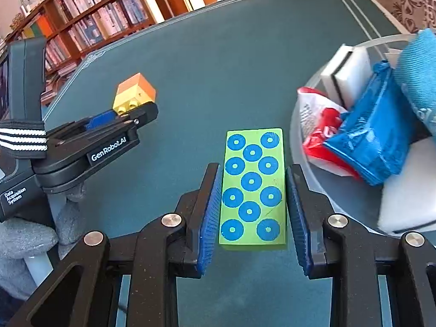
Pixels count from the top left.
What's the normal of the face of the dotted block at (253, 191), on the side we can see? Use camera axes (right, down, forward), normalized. x=-0.22, y=-0.44, z=-0.87
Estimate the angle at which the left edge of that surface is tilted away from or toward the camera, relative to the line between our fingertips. away by 7 deg
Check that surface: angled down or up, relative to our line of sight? up
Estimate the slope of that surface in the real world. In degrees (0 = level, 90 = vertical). 15 deg
